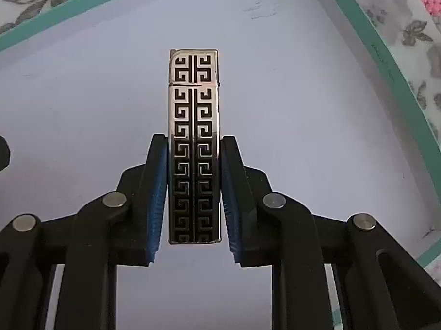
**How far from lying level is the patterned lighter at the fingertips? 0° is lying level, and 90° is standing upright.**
4°

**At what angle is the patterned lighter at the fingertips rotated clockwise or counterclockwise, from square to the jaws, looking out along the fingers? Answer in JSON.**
{"direction": "none", "degrees": 0}

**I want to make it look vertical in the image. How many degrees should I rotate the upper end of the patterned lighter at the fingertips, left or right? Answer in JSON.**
{"turn": "none", "degrees": 0}

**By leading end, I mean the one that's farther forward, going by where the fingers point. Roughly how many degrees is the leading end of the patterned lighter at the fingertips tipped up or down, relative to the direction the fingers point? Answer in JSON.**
{"direction": "up", "degrees": 55}

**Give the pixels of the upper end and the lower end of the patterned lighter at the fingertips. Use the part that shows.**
(193, 49) and (195, 244)

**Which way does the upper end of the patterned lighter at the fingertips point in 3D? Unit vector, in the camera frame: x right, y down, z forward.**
(-0.02, -1.00, 0.02)

